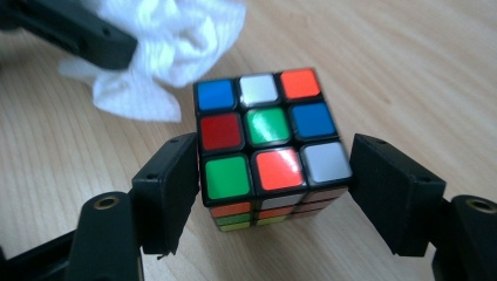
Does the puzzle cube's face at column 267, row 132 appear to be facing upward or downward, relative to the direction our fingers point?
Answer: Up.
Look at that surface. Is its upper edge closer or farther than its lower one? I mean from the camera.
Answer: Farther.
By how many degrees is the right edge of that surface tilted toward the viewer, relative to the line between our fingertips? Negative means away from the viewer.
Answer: 1
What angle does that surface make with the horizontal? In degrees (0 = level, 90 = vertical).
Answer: 2 degrees.
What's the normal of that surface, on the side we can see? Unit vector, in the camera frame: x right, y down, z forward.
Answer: x=0.00, y=-0.43, z=-0.90
